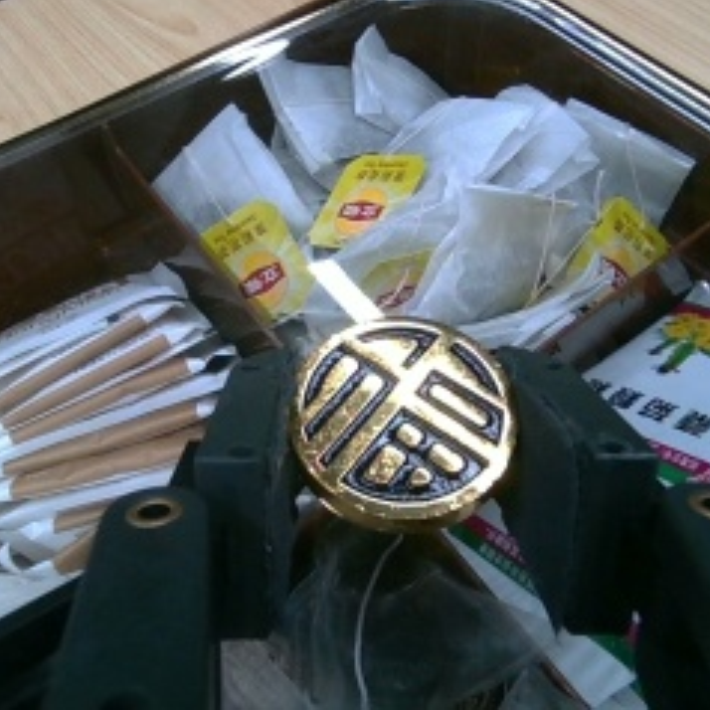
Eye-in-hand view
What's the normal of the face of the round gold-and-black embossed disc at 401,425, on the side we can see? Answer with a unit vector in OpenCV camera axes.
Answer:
x=-0.08, y=-0.57, z=-0.82
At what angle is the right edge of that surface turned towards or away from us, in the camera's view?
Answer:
towards us by 1°
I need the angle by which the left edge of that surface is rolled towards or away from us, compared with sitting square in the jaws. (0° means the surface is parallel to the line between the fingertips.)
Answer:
away from us by 6°
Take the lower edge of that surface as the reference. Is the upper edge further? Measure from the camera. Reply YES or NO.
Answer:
YES
